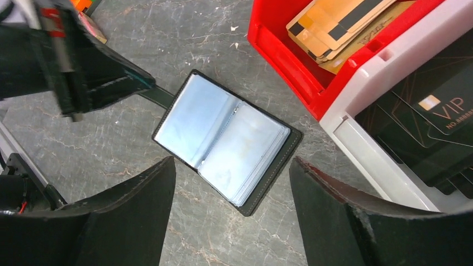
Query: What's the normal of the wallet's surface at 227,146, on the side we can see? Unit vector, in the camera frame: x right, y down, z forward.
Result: (-0.44, -0.17, -0.88)
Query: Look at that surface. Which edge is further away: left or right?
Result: Left.
